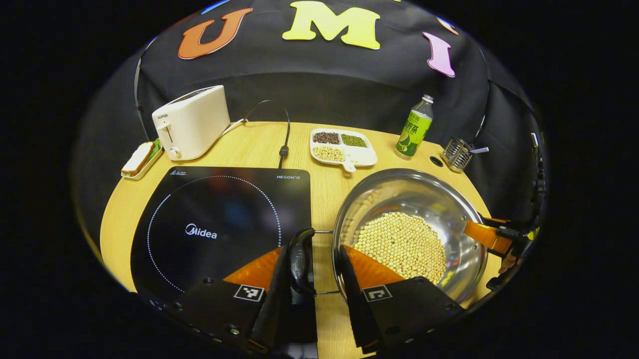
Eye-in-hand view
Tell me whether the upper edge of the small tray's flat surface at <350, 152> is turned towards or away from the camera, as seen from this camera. Away from the camera
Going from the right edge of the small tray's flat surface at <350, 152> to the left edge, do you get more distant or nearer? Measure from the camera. Nearer
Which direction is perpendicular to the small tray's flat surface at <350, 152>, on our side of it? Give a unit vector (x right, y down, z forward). [0.11, -0.70, -0.70]
